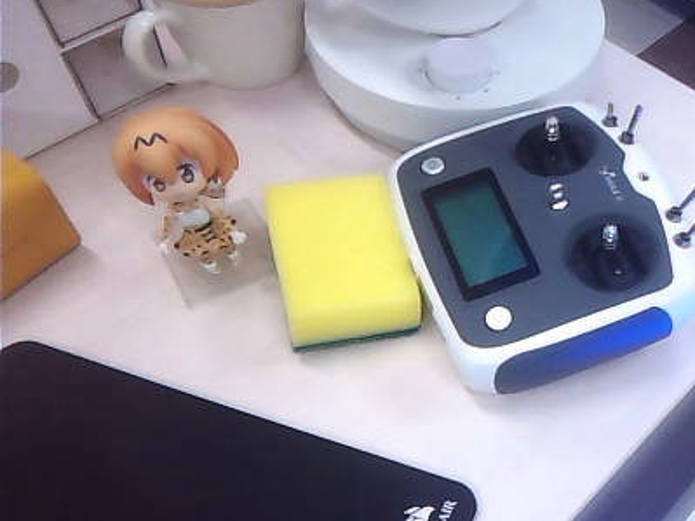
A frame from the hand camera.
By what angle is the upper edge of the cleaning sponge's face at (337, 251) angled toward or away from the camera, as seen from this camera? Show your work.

Normal (right, down, forward): (-0.12, -0.63, -0.77)
Result: 40 degrees away.

